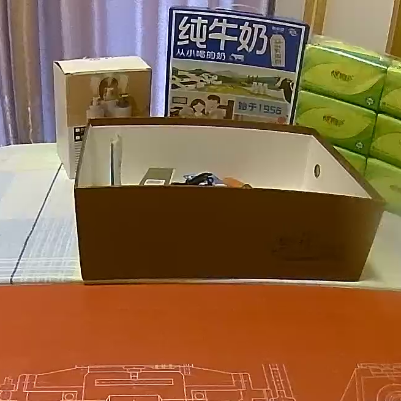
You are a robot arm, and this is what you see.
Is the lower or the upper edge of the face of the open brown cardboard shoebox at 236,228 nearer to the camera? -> Upper.
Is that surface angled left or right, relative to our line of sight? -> Right.
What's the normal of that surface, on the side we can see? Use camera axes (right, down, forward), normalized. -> (0.14, 0.48, -0.86)
